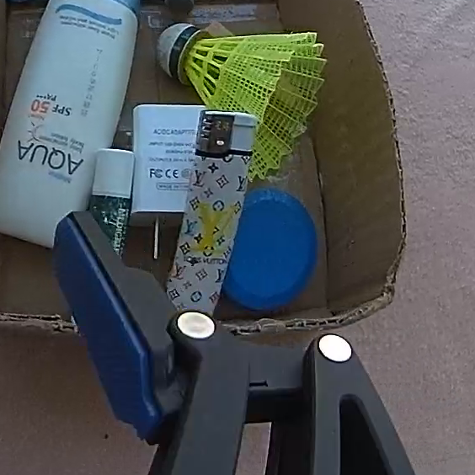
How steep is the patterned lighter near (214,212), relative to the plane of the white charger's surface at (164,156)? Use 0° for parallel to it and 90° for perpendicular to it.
29 degrees.
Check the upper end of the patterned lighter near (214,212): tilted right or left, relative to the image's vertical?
Right.
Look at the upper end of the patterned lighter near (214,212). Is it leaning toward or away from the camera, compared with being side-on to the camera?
Toward the camera.
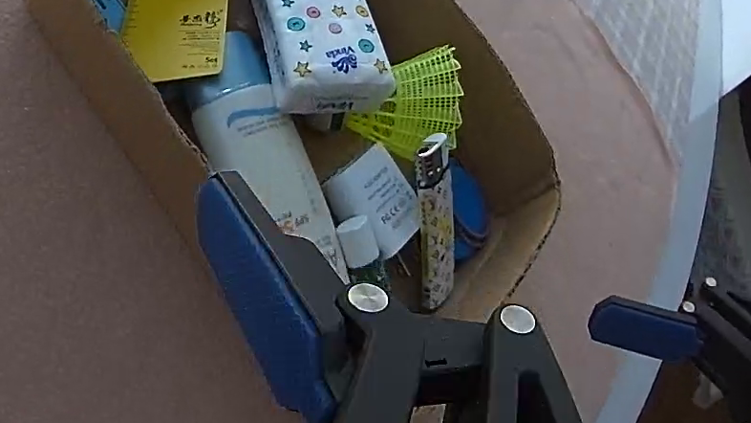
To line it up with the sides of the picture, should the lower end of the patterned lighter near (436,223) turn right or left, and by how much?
Turn it left by 2 degrees.
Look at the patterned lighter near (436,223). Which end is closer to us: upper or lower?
The upper end.
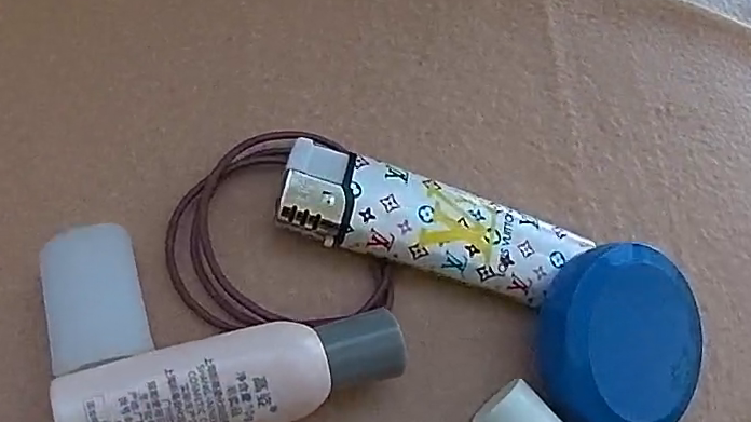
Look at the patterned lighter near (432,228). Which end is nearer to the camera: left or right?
The left end.
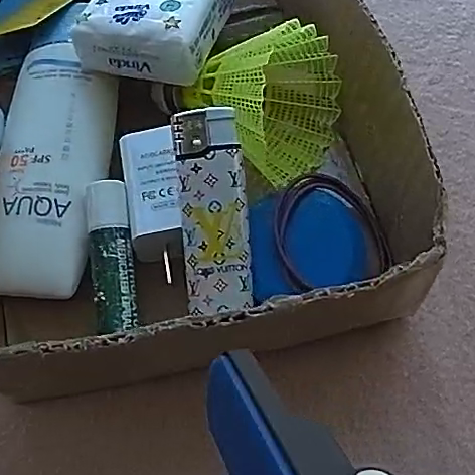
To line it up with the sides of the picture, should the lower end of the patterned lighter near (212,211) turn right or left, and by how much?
Turn it left by 5 degrees.
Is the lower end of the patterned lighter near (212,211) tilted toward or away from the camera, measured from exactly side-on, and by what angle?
Away from the camera by 1 degree.
